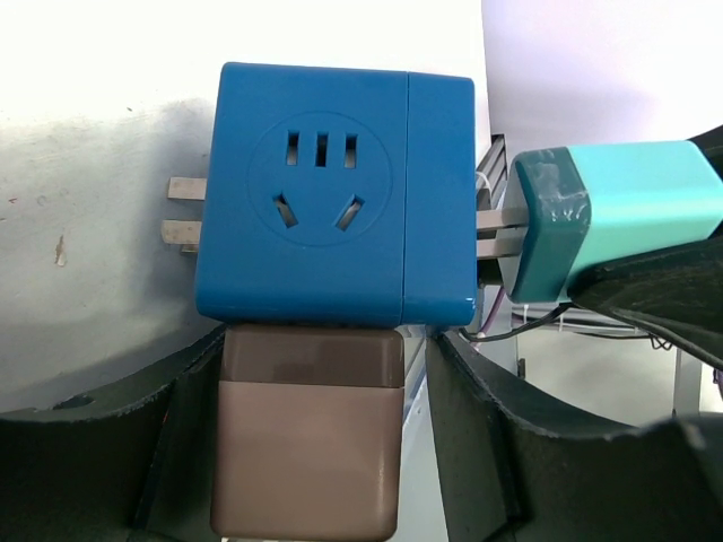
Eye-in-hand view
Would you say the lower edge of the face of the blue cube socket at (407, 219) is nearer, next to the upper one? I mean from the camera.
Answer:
Yep
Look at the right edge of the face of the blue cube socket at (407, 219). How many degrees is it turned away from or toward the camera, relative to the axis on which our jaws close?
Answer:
Away by 3°
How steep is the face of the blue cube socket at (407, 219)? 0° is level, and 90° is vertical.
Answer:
62°
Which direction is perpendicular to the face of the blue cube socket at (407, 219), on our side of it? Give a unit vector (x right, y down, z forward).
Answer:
x=0.05, y=-0.25, z=-0.97
